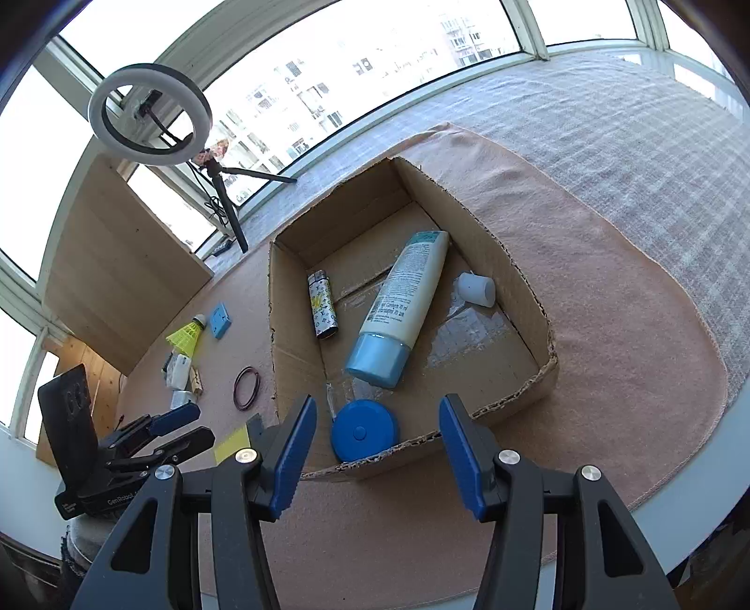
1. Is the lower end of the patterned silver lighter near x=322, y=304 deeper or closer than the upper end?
Closer
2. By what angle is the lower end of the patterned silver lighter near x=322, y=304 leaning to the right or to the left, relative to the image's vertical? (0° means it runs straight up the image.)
9 deg right
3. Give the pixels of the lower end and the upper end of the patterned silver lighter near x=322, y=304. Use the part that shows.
x=327, y=337 and x=317, y=270
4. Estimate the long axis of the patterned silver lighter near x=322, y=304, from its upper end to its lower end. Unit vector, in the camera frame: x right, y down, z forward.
x=0.24, y=0.74, z=-0.63
